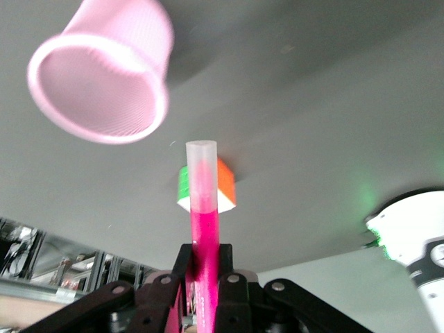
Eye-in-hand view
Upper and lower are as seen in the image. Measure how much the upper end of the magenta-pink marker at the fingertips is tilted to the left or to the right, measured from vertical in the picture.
2° left
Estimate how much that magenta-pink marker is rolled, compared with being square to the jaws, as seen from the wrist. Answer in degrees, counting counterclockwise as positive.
0
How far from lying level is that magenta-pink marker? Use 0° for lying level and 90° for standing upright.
45°
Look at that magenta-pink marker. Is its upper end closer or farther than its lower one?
Closer
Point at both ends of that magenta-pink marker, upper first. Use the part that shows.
<201, 141> and <208, 332>
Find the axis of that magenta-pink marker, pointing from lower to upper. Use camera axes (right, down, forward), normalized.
(-0.03, -0.99, -0.11)
